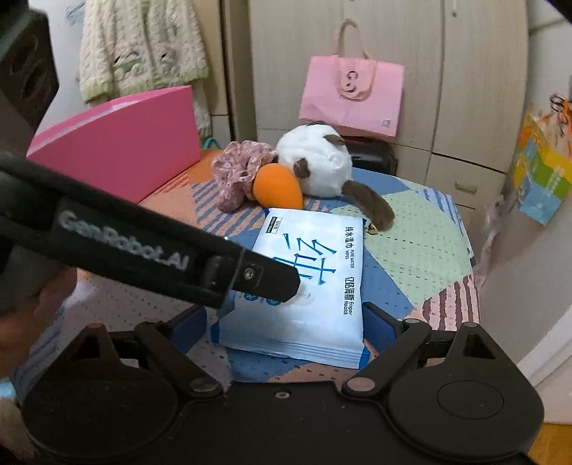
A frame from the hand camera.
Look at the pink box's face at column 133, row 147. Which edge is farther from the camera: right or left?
the right edge

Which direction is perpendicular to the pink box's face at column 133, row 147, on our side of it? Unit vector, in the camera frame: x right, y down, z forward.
[0.93, 0.23, -0.29]

